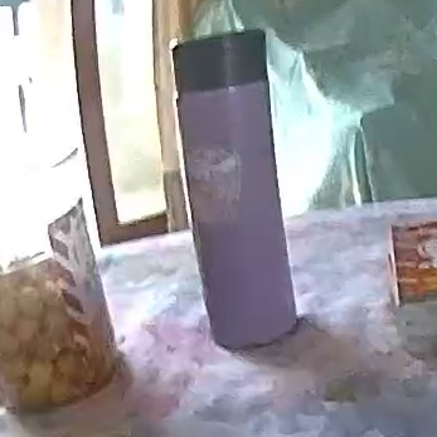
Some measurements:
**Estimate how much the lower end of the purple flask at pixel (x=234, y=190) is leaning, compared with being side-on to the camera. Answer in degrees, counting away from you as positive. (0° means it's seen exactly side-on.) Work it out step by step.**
Ends: lower (x=261, y=347); upper (x=218, y=32)
Axis, upper to lower (right, down, forward): (0.17, 0.97, 0.17)
Result: 8

